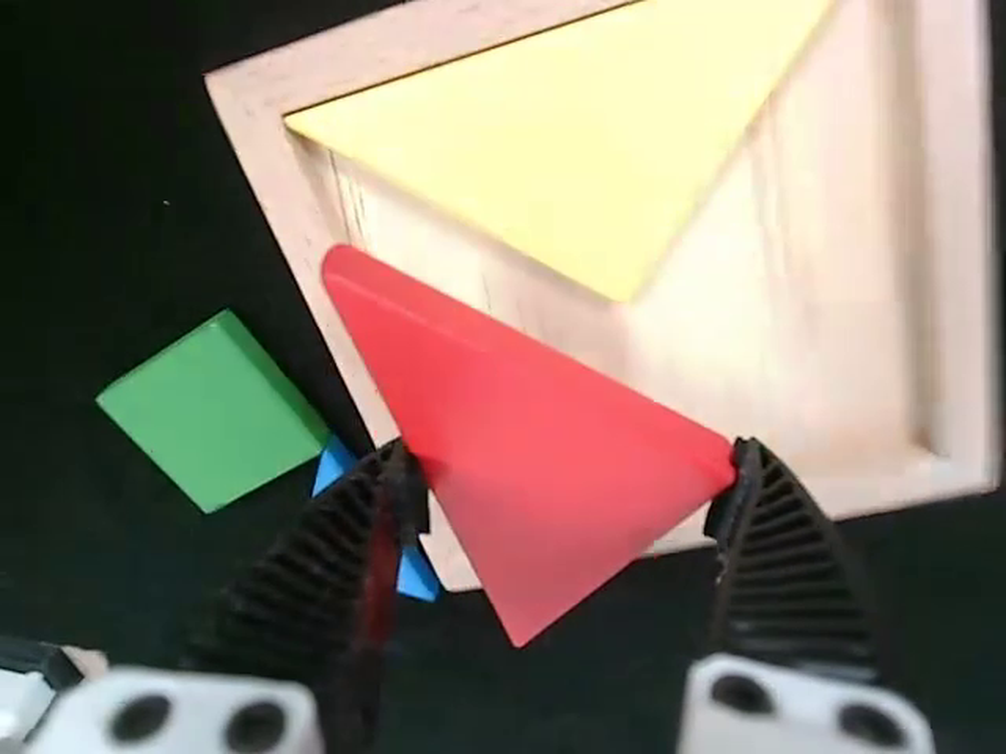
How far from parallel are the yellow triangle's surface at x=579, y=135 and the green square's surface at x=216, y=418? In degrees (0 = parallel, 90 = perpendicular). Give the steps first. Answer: Normal (right, down, forward): [0.00, 0.46, -0.89]
Other normal: [-0.02, 0.48, -0.88]
Result: 2 degrees
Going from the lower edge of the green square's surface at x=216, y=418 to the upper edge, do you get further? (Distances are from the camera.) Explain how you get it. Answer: Normal (right, down, forward): [-0.02, 0.48, -0.88]
Result: no
